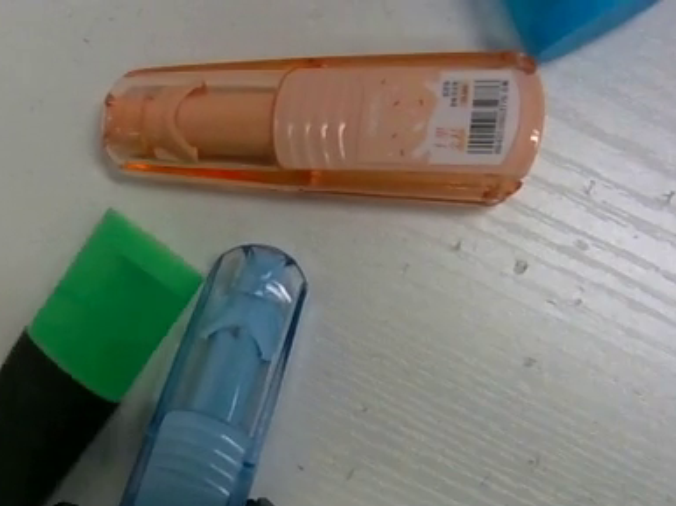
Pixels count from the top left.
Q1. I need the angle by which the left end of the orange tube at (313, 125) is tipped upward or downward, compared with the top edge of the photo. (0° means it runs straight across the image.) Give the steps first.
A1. Ends: left (101, 119); right (543, 134)
Result: Up by 2 degrees.

